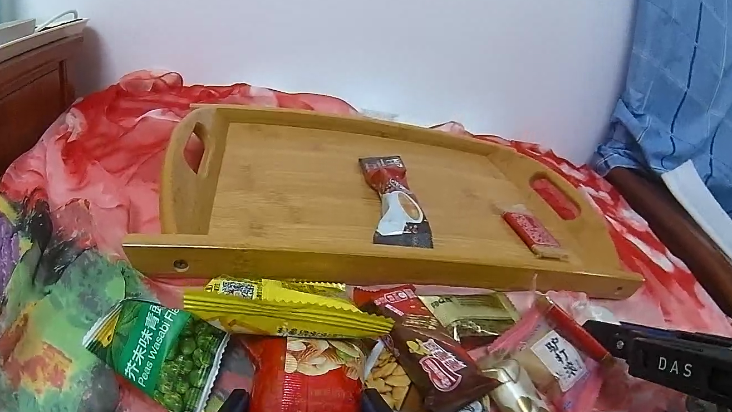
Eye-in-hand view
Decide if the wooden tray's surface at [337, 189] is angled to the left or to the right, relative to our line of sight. right
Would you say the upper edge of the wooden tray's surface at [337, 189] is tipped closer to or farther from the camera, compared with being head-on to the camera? farther
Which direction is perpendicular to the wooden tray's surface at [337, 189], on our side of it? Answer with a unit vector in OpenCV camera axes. x=0.21, y=-0.86, z=-0.46
